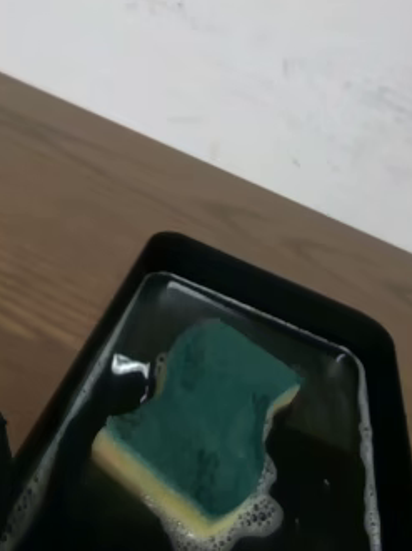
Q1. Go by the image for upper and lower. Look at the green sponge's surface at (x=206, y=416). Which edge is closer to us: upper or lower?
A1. lower

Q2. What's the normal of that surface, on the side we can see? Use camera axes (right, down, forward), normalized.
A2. (0.36, -0.74, -0.57)

